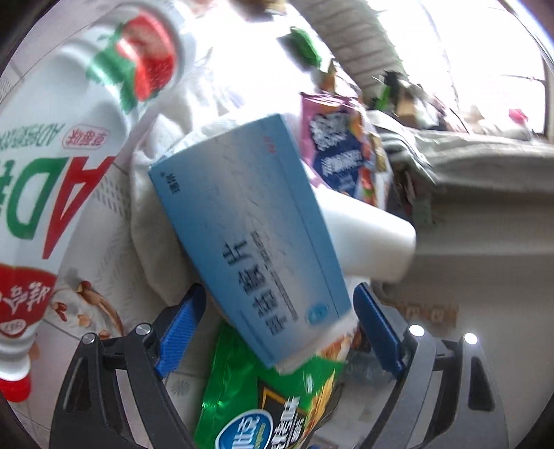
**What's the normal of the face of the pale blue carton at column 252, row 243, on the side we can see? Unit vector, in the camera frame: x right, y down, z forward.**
x=0.38, y=0.06, z=-0.92

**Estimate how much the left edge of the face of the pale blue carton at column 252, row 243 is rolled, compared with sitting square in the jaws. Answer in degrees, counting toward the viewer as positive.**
21

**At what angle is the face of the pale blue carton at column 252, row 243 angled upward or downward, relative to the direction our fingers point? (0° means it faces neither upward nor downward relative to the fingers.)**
10° up

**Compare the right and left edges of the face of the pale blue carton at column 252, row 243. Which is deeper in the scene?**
right

